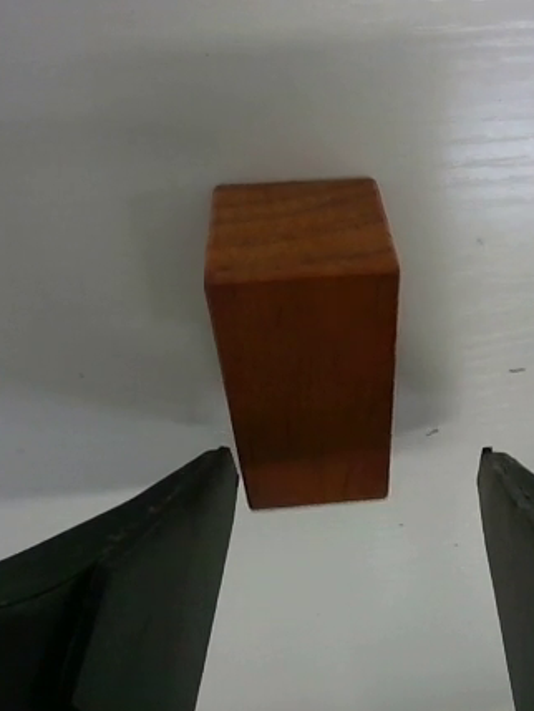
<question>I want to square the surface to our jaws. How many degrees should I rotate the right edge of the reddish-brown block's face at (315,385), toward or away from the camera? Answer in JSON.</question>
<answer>{"turn": "toward", "degrees": 7}</answer>
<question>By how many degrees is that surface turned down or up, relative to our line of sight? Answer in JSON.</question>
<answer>{"direction": "down", "degrees": 44}</answer>
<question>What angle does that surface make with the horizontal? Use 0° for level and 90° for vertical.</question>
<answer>1 degree.</answer>
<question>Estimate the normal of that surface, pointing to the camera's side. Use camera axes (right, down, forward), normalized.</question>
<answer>x=0.00, y=0.67, z=-0.75</answer>
